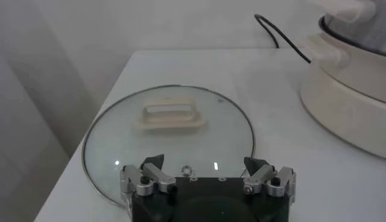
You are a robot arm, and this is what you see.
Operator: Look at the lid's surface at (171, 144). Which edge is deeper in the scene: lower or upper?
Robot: The upper edge
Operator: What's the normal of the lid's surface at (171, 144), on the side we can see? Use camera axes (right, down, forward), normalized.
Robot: [0.00, -0.77, -0.64]
